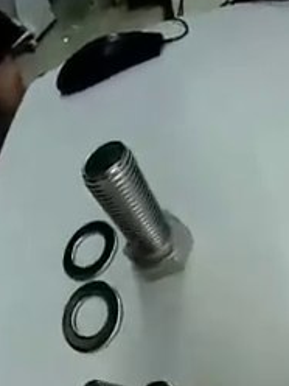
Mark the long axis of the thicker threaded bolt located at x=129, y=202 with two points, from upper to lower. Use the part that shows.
x=99, y=147 and x=161, y=257

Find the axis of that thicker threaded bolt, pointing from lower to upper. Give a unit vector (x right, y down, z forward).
[-0.33, -0.66, -0.68]

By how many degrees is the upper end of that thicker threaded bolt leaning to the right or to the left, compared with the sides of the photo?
29° to the left

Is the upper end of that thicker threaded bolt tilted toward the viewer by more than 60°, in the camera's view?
Nope

